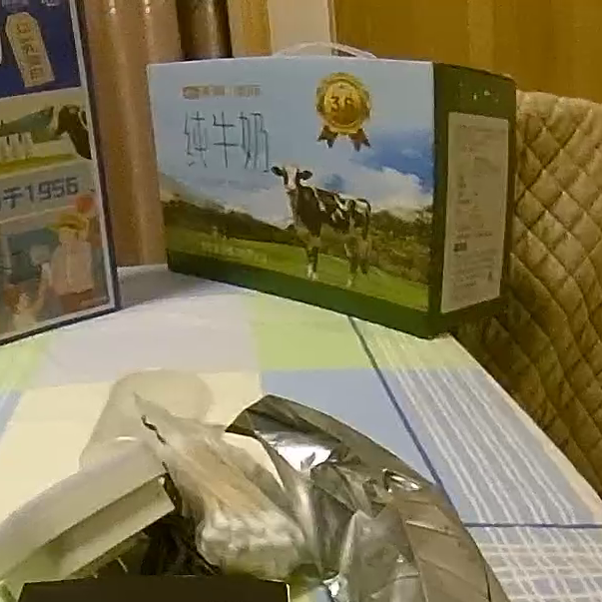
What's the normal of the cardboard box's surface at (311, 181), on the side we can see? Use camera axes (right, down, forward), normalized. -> x=-0.64, y=0.20, z=-0.74
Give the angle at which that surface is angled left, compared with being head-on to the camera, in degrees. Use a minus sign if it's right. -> 38
